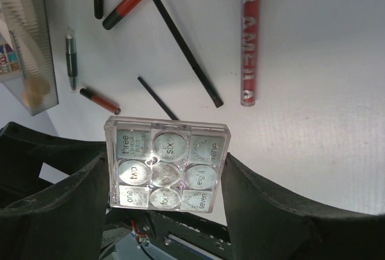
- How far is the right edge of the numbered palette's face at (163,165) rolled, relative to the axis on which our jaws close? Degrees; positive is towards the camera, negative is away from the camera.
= 1
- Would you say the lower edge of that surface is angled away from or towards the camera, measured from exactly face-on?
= Away.
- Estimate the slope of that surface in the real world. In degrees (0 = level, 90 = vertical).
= 42 degrees.
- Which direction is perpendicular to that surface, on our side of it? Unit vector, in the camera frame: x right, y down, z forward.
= x=0.07, y=0.41, z=-0.91
